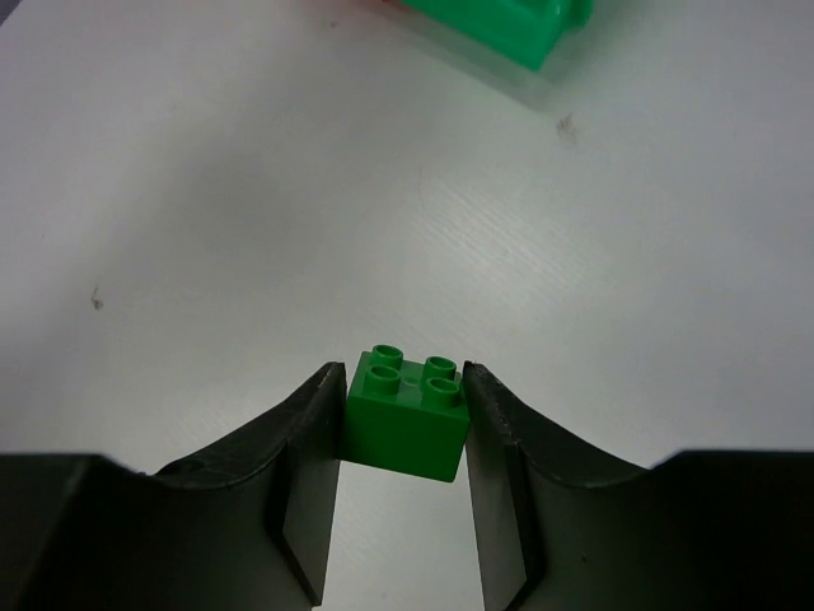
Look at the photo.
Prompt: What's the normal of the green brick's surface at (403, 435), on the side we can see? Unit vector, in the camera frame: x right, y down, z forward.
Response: [-0.09, 0.34, -0.94]

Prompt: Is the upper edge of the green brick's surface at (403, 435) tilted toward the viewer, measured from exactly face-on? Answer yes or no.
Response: yes

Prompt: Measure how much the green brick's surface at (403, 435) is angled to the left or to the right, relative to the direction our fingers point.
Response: 5 deg left

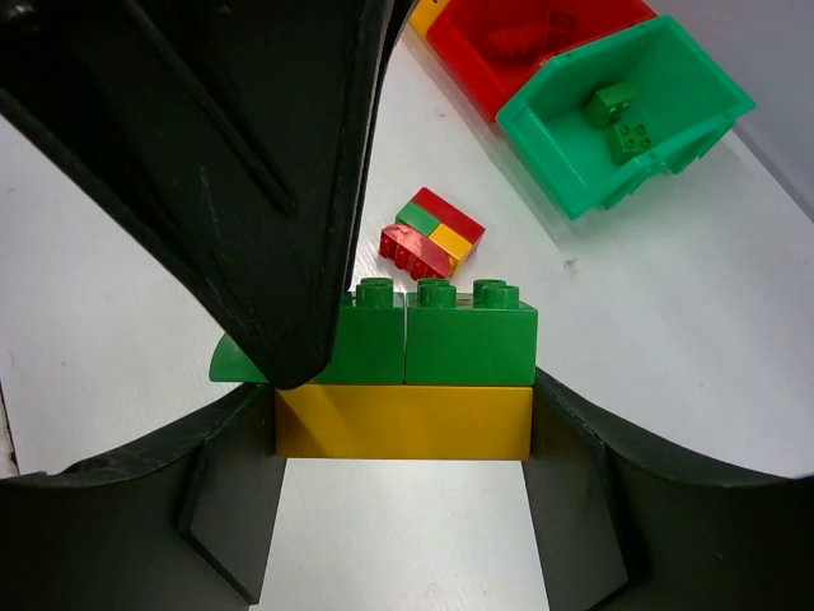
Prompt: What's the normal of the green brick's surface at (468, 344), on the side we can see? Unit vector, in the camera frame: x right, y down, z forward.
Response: [0.03, 0.11, -0.99]

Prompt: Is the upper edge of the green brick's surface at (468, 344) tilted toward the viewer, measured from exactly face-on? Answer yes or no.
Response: yes

